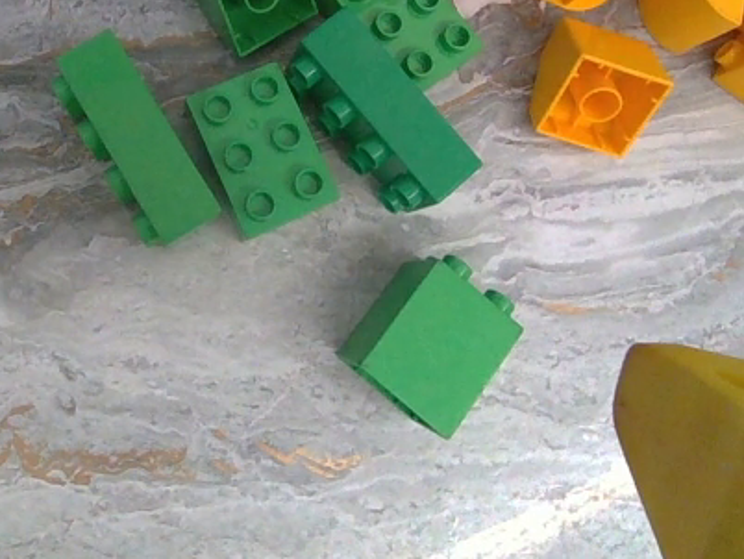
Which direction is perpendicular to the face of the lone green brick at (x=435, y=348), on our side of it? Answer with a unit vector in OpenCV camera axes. (0.24, 0.04, -0.97)
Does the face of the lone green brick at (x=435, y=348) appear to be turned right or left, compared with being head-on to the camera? right
